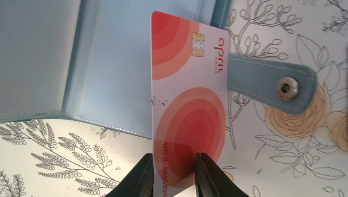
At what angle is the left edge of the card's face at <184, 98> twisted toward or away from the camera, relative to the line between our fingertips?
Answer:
toward by 42 deg
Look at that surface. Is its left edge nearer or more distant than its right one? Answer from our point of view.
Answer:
nearer
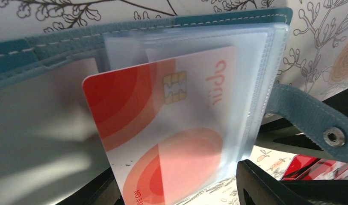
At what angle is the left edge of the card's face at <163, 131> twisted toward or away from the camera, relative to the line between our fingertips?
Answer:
toward by 29 deg
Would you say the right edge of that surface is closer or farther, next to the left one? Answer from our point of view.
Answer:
farther
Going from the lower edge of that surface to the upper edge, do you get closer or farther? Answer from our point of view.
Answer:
closer
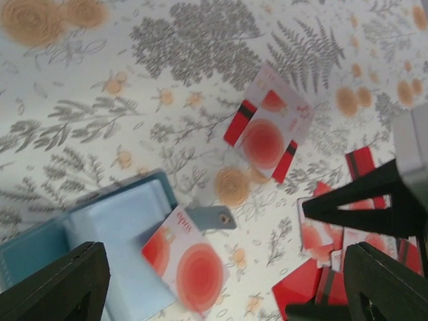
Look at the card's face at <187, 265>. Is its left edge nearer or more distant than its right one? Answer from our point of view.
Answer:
nearer
